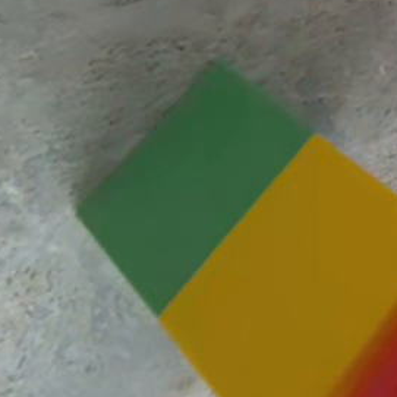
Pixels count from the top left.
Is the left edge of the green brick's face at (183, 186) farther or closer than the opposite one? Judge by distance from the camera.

Farther

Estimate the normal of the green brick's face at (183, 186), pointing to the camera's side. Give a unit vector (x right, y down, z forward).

x=-0.67, y=-0.48, z=-0.56

